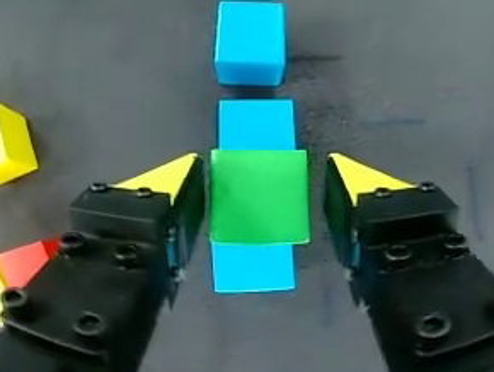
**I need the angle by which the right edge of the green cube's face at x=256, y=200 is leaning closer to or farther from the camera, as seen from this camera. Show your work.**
Normal (right, down, forward): x=-0.05, y=0.11, z=-0.99
Result: Closer by 2°.

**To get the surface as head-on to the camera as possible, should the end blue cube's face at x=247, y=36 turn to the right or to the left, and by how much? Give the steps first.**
Normal (right, down, forward): x=-0.03, y=0.02, z=-1.00
Result: Turn it right by 2°.

